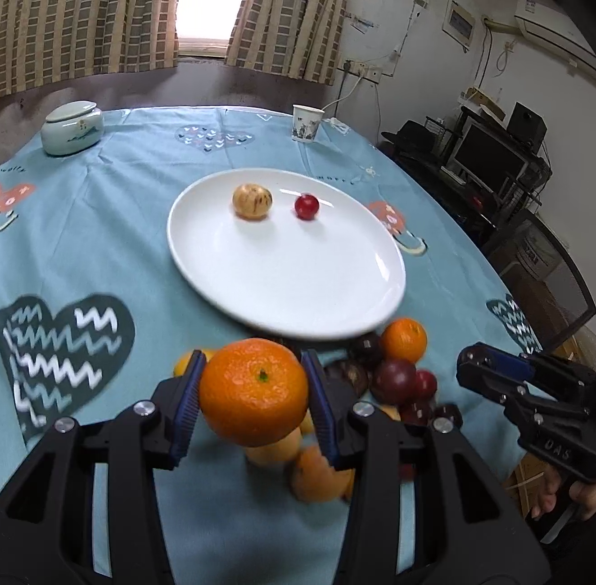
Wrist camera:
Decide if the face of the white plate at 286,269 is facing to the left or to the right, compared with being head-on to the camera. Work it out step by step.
Normal (right, down, forward): x=0.29, y=-0.62, z=-0.73
Result: right
